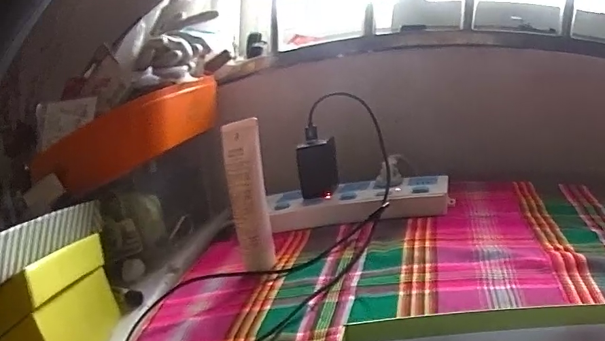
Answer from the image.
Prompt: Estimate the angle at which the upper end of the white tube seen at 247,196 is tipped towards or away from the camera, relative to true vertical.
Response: 5 degrees away from the camera.

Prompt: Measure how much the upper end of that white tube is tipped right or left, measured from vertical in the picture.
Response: 8 degrees left.

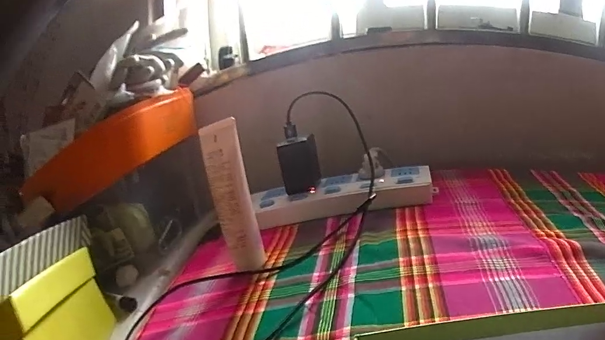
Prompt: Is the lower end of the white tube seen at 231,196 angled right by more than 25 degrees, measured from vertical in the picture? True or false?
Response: False.

